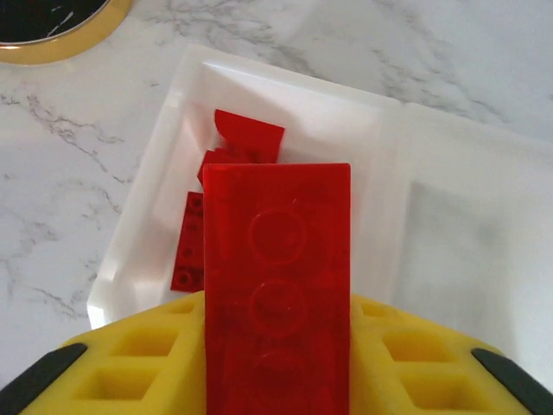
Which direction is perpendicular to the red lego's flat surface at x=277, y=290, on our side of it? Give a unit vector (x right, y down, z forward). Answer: (0.03, 0.04, -1.00)
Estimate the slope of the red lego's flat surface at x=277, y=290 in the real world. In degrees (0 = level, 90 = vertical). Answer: 16 degrees
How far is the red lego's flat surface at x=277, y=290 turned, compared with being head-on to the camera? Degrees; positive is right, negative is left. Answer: 2
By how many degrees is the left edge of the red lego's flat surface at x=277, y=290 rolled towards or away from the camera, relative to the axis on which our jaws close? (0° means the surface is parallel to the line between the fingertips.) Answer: Towards the camera by 2 degrees
